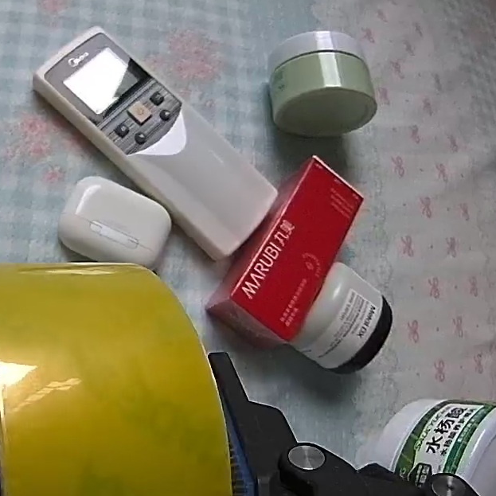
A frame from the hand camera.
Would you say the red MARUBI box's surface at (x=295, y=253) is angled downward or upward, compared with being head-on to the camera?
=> Up
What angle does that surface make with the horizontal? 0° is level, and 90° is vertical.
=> 3°
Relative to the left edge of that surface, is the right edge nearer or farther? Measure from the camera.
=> Farther
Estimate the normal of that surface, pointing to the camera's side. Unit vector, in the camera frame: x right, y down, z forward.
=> [0.38, -0.26, -0.89]
